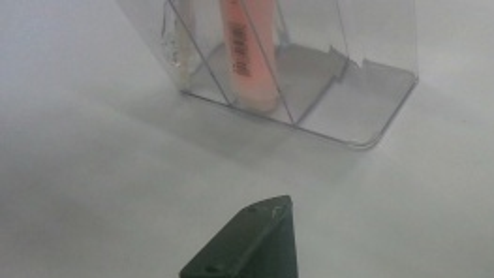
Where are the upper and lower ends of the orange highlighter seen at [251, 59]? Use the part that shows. [244, 0] and [258, 112]
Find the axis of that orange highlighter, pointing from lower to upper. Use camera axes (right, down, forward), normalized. [-0.08, -0.54, -0.84]
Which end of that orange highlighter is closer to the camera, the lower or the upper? upper
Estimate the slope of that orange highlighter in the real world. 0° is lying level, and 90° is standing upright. 69°
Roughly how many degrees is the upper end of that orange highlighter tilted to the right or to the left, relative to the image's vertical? 7° left
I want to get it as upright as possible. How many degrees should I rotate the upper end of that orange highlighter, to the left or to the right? turn it 12° left
